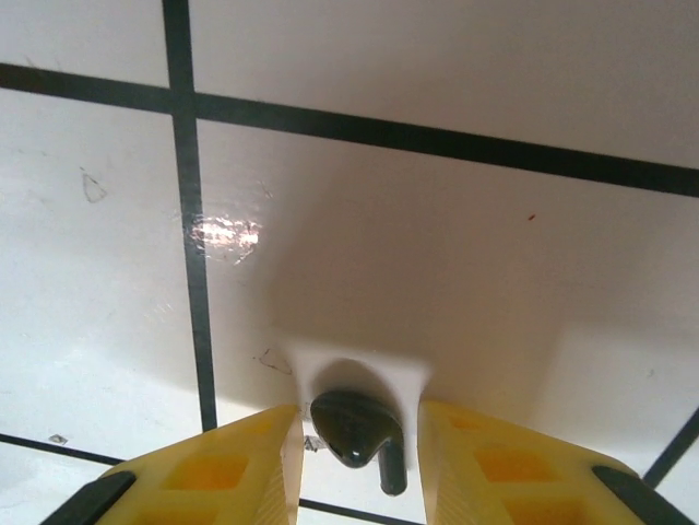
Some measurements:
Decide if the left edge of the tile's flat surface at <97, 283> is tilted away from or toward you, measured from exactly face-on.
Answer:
Away from me
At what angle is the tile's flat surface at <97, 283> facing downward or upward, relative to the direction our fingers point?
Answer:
4° downward
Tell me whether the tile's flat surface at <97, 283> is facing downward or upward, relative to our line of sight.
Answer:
Downward
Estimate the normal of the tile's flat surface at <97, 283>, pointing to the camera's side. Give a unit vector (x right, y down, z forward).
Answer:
(-0.14, 0.50, -0.86)
